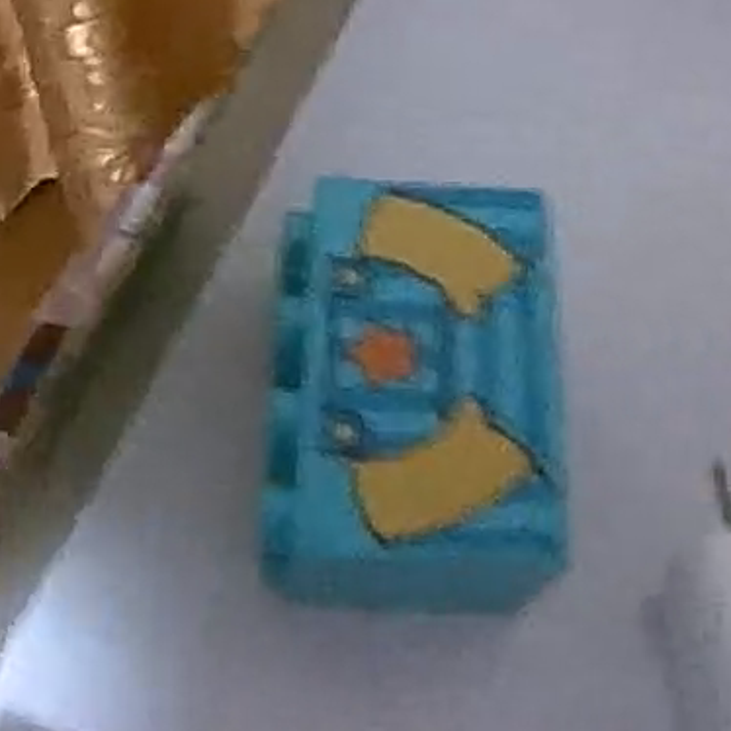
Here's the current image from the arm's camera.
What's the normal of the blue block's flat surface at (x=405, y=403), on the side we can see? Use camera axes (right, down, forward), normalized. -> (0.10, -0.41, -0.91)
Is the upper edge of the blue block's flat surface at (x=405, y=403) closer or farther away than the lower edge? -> Farther away
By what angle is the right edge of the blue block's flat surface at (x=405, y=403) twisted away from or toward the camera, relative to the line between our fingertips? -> Away from the camera by 3°
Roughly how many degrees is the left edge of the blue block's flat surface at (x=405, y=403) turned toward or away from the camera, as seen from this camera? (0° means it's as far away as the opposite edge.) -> Toward the camera by 8°
